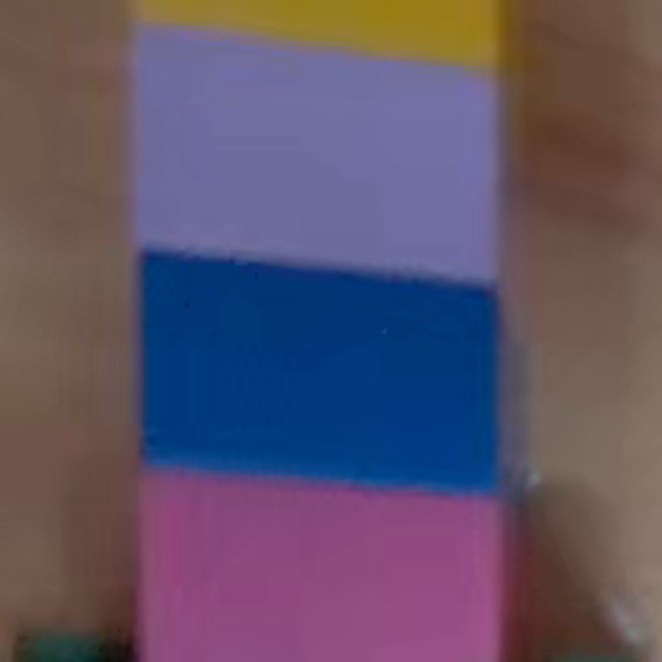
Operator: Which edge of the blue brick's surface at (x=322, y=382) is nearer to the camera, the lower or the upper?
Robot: Lower
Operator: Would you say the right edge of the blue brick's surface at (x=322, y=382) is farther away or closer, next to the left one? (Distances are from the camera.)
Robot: Closer
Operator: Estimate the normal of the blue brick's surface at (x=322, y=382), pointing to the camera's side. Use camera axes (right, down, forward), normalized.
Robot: x=-0.17, y=-0.19, z=-0.97
